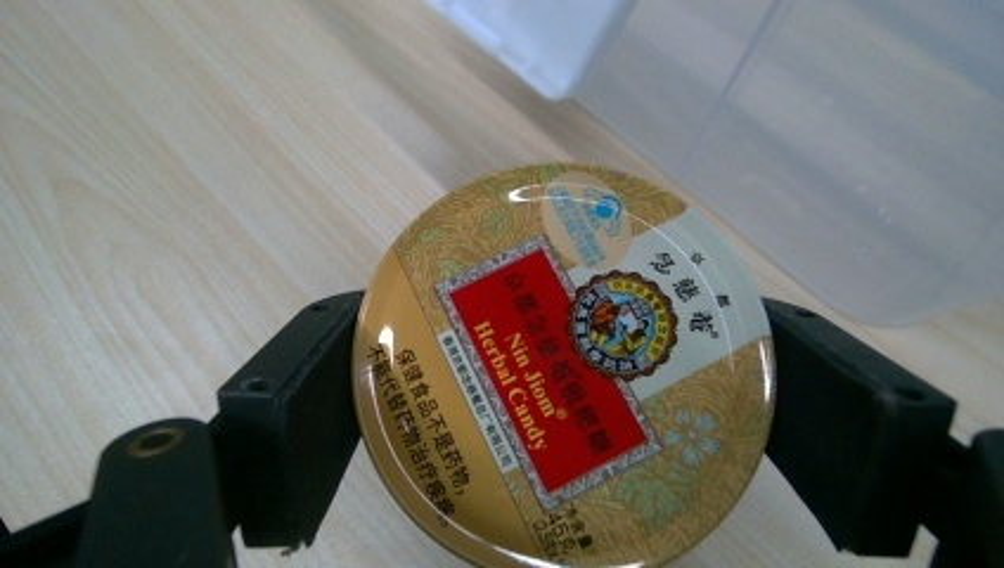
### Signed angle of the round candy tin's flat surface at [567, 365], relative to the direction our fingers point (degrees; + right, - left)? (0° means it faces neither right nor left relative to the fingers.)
-2

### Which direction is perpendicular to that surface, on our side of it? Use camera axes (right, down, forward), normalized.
x=-0.03, y=-0.22, z=-0.98

